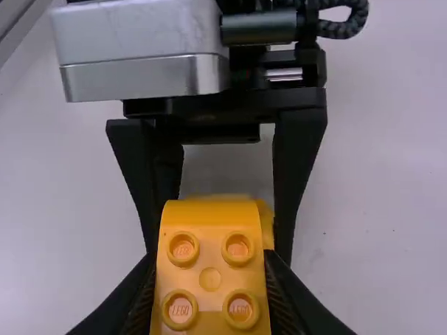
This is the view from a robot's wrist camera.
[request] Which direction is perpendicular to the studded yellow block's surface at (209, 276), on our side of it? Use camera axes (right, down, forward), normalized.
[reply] (0.03, -0.50, -0.87)
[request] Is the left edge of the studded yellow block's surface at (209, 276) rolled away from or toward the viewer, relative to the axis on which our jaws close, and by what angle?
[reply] Toward by 1°.
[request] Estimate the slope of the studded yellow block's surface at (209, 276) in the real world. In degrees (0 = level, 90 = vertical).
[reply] 7°.
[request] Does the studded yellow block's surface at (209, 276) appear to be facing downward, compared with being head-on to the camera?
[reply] Nope.
